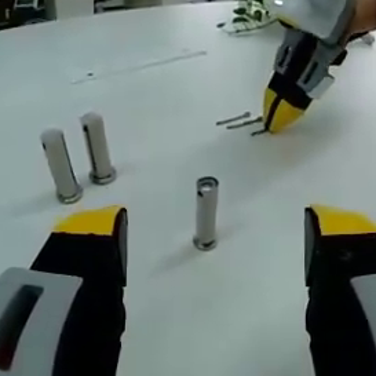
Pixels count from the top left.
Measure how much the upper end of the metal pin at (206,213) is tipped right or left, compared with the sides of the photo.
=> 2° right.
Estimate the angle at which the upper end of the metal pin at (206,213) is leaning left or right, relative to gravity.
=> 1° left.
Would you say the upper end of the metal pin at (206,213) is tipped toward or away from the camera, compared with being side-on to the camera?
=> Toward.
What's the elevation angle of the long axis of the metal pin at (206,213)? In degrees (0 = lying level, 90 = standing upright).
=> 89°.
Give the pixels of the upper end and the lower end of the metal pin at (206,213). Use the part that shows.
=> (207,176) and (204,250)
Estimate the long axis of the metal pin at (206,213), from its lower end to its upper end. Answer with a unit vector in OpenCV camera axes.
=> [-0.01, -0.71, -0.70]
